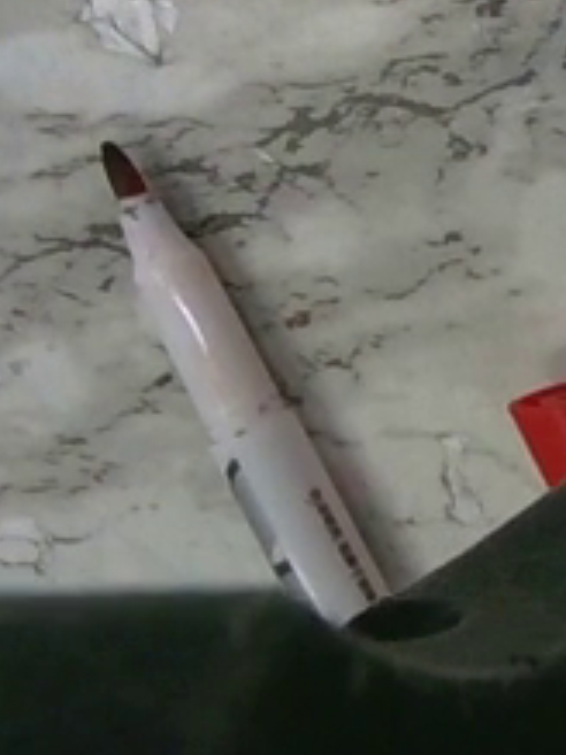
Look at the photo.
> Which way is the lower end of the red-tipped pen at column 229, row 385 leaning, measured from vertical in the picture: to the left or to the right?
to the right
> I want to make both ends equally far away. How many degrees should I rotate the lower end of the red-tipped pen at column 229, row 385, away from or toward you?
turn it 1° toward me
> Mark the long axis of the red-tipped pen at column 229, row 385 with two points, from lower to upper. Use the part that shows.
column 352, row 618 and column 105, row 145
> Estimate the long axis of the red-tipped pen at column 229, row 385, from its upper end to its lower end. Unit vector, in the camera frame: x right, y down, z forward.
[0.45, 0.89, 0.02]
